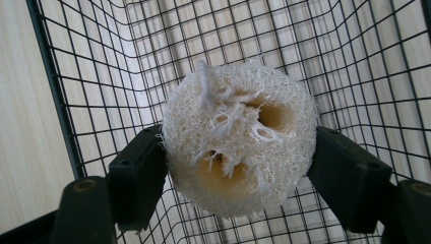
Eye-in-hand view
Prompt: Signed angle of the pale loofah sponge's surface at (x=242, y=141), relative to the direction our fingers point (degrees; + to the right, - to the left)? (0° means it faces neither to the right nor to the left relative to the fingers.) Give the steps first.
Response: Normal (right, down, forward): (0.05, 0.27, -0.96)
Fingers: (-0.01, -0.31, 0.95)
Result: 2

